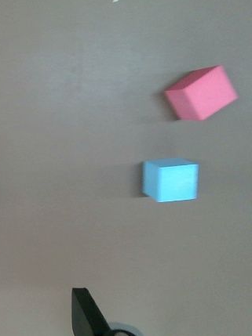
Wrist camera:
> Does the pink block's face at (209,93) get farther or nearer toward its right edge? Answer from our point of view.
farther
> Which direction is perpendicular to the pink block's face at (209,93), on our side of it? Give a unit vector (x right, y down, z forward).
(0.36, 0.19, -0.91)
